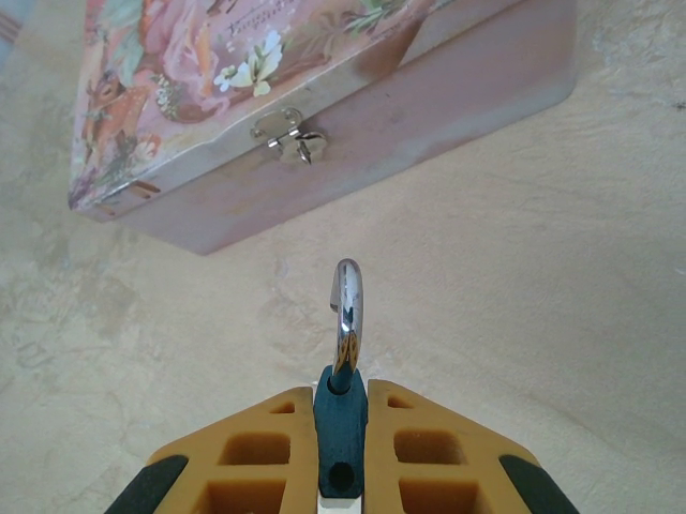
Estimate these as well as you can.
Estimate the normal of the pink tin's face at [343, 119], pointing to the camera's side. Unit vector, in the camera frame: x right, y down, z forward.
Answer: (0.19, 0.91, -0.37)
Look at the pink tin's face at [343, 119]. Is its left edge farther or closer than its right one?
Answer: Closer.
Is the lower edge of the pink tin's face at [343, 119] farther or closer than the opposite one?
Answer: Farther.
